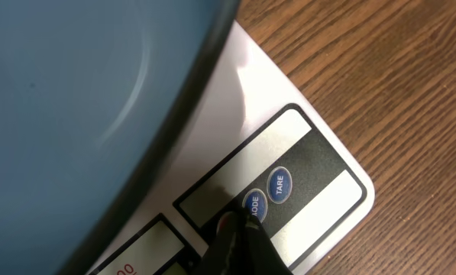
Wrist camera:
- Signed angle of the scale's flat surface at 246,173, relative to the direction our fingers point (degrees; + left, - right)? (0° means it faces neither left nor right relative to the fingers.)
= -7
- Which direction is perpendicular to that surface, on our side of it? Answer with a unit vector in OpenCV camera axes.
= x=0.03, y=-0.04, z=-1.00
